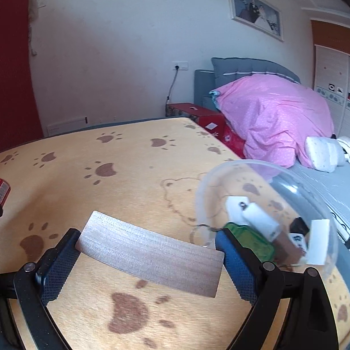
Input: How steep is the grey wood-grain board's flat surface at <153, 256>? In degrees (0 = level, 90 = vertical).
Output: 17°
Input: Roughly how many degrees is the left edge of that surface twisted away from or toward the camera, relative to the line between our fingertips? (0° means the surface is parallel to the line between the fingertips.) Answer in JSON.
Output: {"direction": "none", "degrees": 0}
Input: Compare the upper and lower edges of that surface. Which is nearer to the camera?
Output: the lower edge
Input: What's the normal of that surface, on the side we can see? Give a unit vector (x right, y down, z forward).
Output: x=0.12, y=-0.60, z=-0.79
